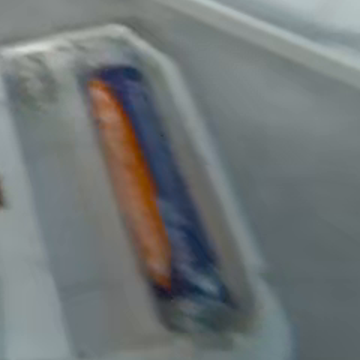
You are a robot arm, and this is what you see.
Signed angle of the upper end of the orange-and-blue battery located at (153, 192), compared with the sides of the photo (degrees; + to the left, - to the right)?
21
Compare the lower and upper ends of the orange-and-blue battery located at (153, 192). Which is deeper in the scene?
Upper.
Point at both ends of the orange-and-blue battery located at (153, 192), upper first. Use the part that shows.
(106, 67) and (205, 330)
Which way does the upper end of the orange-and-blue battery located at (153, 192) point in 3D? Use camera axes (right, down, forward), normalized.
x=-0.26, y=-0.93, z=0.25
